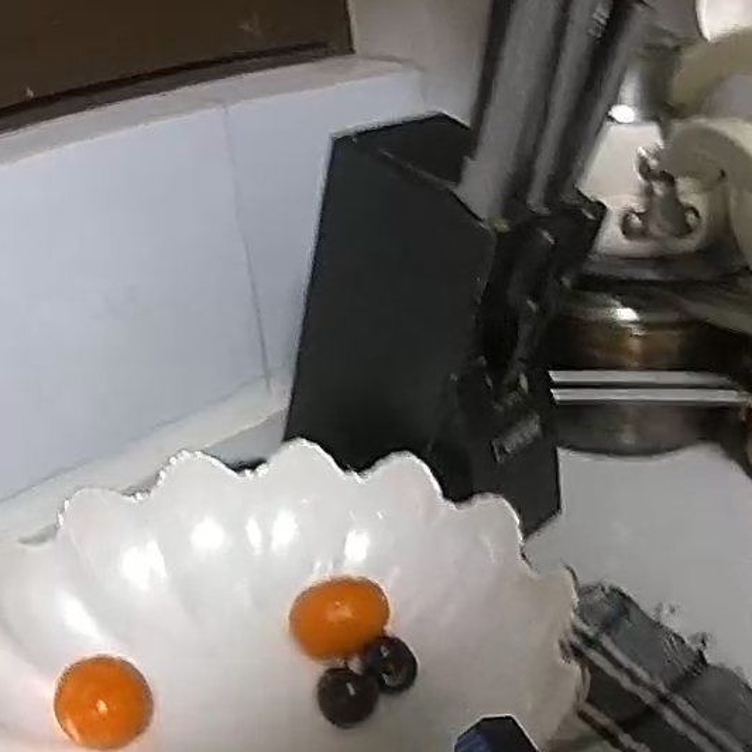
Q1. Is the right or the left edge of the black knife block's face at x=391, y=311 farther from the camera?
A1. the left edge

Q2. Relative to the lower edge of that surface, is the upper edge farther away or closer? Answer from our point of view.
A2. closer

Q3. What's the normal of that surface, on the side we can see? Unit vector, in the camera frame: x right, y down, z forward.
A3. (-0.68, 0.35, -0.65)

